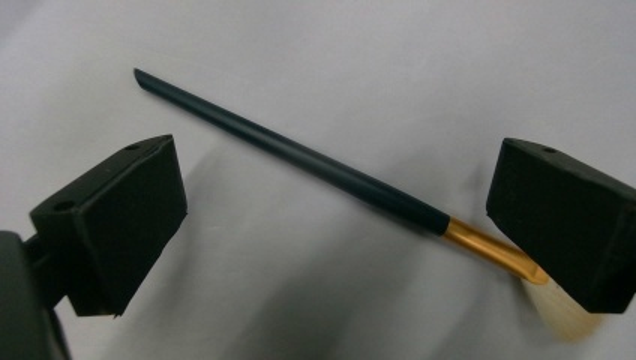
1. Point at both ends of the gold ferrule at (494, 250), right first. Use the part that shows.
(548, 279) and (447, 225)
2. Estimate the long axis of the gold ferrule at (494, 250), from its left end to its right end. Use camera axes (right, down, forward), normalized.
x=0.88, y=0.47, z=-0.03
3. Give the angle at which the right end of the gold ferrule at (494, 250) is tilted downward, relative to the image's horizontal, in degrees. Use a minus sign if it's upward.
28
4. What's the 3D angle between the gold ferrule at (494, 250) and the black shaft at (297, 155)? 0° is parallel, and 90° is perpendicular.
3 degrees
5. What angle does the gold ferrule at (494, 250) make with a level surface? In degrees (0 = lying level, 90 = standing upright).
2 degrees
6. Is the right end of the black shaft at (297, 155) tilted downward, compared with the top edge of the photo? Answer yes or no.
yes
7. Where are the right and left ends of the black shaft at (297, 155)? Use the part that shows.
(446, 227) and (133, 75)
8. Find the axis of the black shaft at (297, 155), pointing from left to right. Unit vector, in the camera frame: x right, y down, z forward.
x=0.90, y=0.44, z=0.00
